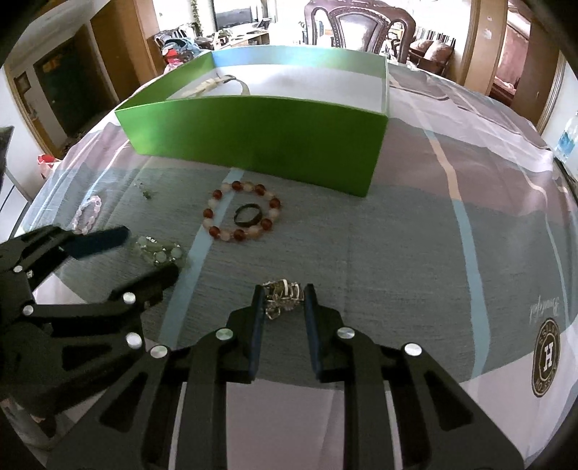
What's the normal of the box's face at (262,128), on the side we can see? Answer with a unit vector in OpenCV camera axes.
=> (-0.35, 0.82, -0.46)
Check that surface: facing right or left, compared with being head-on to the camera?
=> left
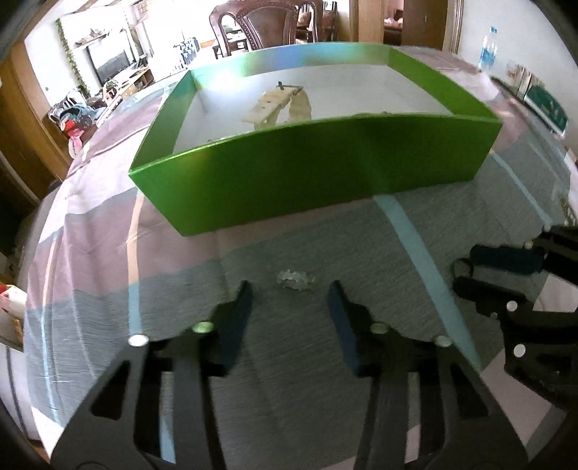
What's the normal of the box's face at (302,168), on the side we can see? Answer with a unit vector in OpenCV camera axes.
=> (0.18, 0.85, -0.49)
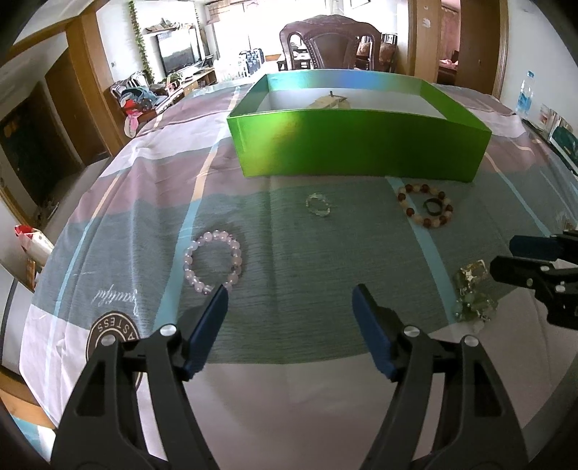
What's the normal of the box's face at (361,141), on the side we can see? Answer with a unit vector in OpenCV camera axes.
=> (-0.08, 0.81, -0.59)
